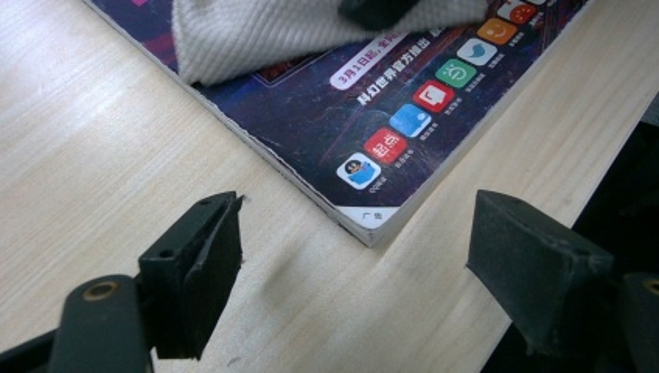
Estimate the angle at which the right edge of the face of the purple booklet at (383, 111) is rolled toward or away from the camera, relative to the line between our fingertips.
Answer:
7° toward
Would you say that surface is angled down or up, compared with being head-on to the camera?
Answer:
up
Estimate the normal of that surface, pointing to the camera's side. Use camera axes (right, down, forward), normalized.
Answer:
(-0.13, -0.44, -0.89)
